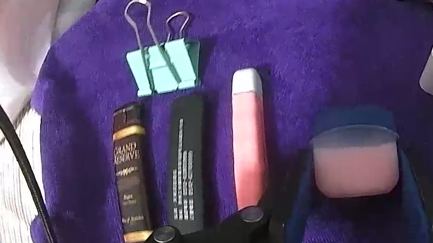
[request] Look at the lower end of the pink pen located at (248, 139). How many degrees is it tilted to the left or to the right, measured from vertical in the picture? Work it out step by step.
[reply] Ends: lower (254, 209); upper (246, 67)
Result: to the right by 3°
